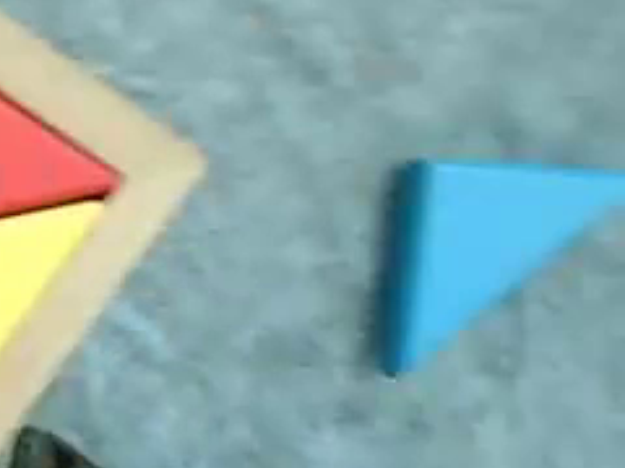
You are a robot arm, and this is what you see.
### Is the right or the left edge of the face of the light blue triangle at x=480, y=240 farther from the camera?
right

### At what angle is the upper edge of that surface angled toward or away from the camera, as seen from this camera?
toward by 3°

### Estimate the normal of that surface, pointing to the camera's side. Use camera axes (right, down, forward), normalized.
(0.39, 0.04, -0.92)

